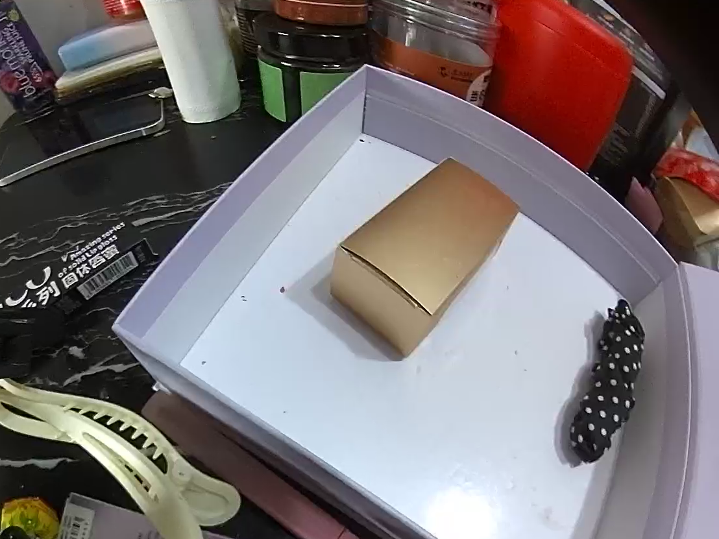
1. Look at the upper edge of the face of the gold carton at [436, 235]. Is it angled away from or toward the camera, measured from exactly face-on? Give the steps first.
Normal (right, down, forward): [0.17, -0.60, -0.78]
Result: Away.
